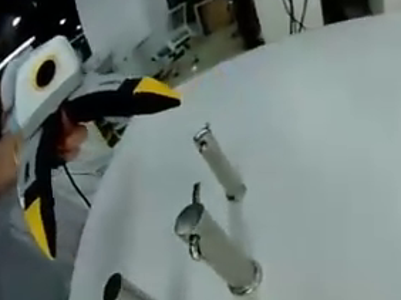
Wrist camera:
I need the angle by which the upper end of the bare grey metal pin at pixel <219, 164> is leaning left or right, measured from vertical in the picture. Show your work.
Ends: upper <198, 130>; lower <242, 197>
Result: left by 34 degrees
